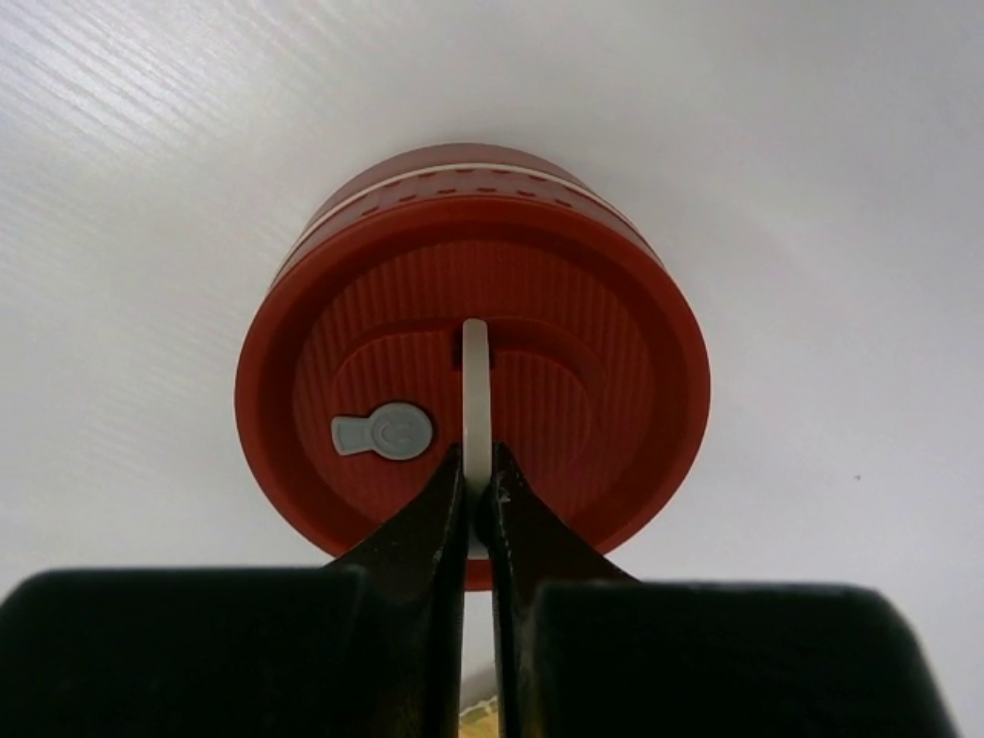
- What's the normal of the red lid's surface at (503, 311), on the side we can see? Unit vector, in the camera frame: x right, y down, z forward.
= [0.07, 0.45, -0.89]
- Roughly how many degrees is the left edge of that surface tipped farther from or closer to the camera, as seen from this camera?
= 5 degrees closer
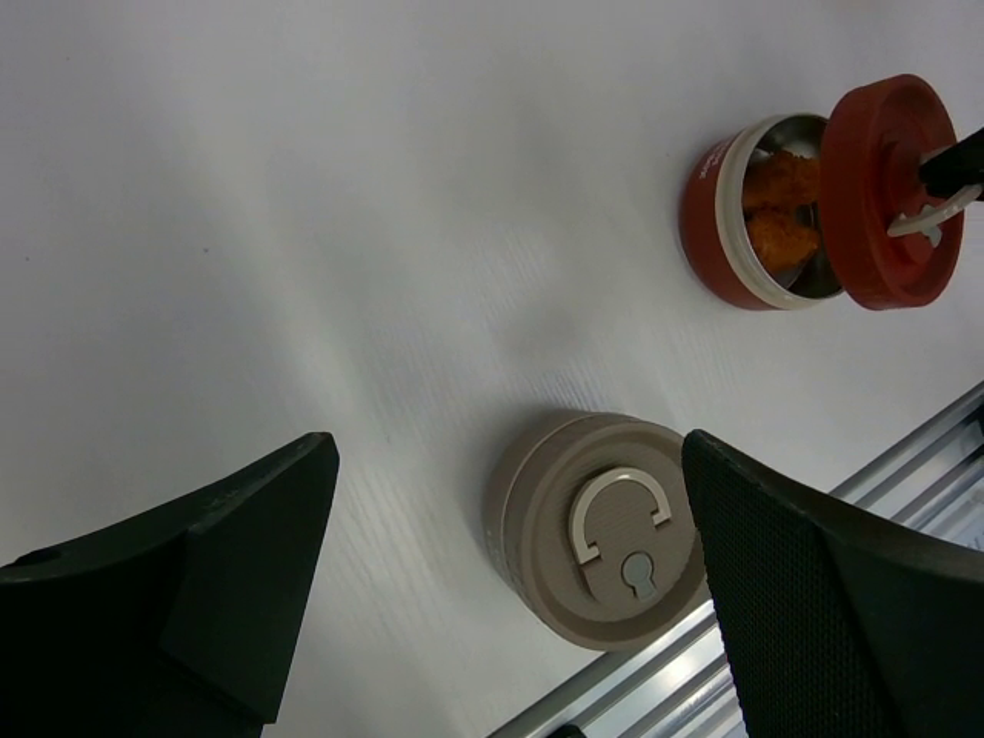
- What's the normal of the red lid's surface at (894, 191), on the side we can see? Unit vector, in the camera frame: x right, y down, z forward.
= [0.46, 0.04, -0.89]
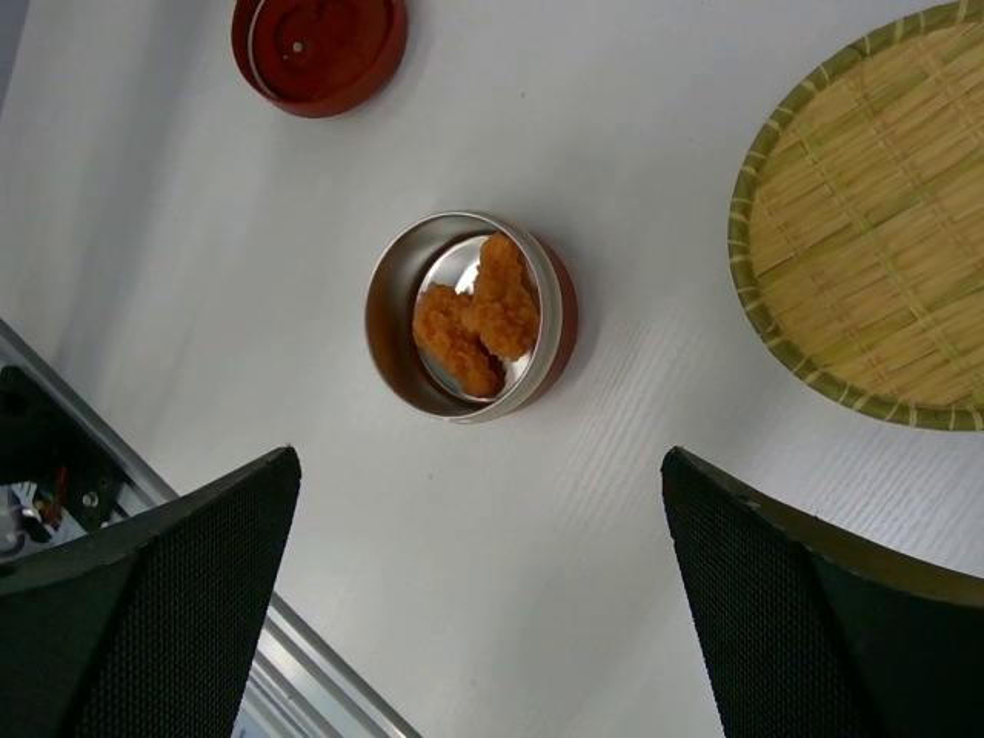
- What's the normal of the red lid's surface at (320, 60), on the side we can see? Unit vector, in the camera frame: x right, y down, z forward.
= [-0.24, -0.10, -0.97]
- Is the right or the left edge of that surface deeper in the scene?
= Left
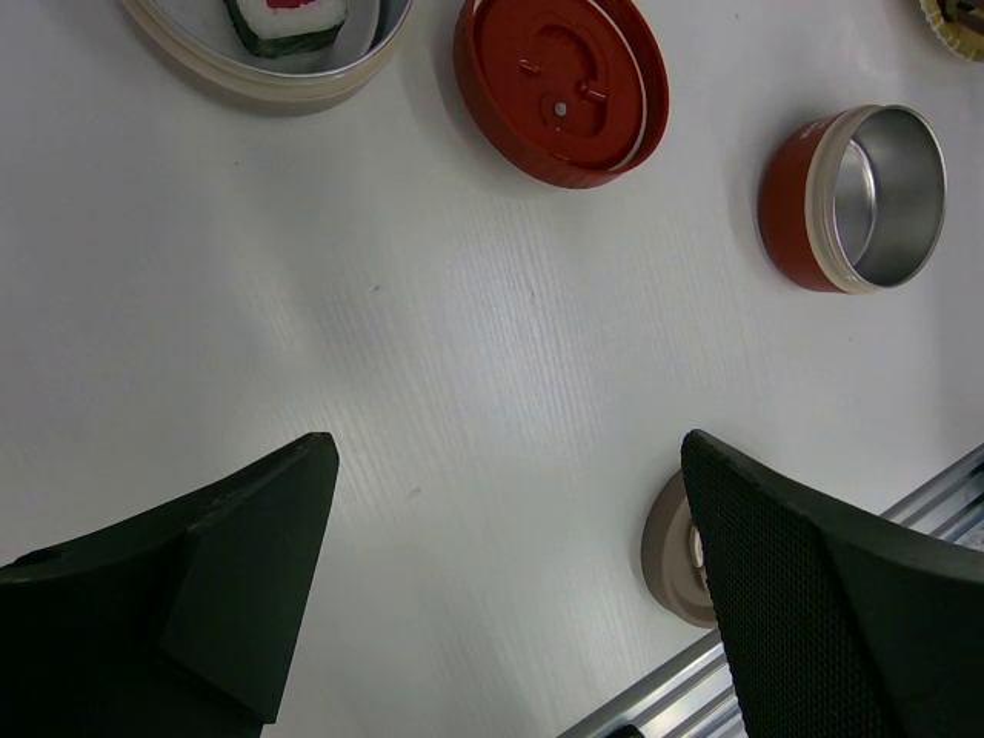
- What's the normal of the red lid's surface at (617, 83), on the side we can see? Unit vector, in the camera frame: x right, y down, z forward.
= [0.45, -0.11, -0.89]
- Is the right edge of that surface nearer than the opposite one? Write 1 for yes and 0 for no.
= 0
